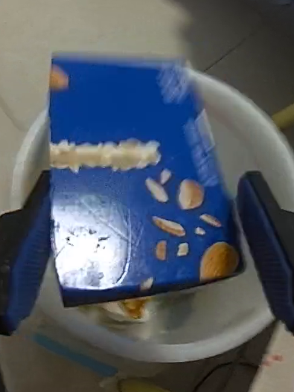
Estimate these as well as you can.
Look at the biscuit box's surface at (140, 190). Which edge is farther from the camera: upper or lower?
the upper edge

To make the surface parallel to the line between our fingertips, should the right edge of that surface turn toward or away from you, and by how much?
turn it 13 deg toward me

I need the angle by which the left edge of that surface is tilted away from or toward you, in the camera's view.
13 deg toward me

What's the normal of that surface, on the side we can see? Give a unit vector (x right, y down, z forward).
x=0.23, y=-0.34, z=-0.91

